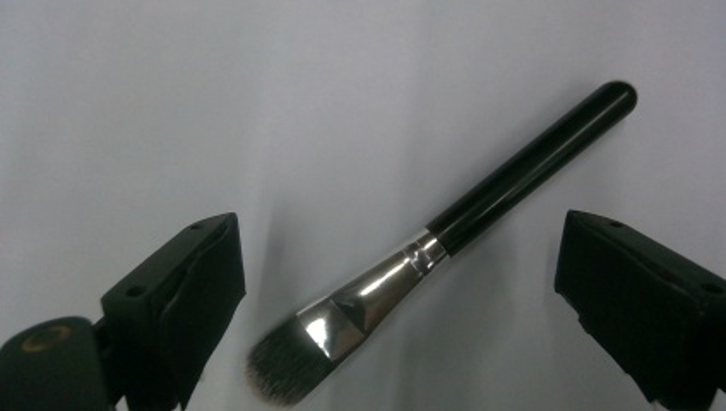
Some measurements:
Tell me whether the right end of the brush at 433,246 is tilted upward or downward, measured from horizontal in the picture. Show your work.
Ends: right 629,85; left 254,392
Result: up
